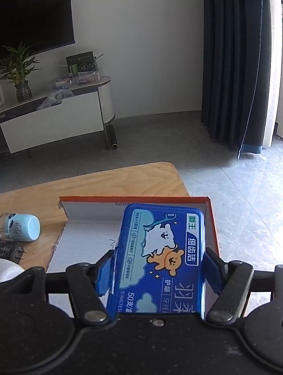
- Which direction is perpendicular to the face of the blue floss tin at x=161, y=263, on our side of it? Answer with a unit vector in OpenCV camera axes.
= (-0.05, -0.64, -0.76)
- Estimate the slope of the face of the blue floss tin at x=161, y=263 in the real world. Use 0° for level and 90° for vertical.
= 11°
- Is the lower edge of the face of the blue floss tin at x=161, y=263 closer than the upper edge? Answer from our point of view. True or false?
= true
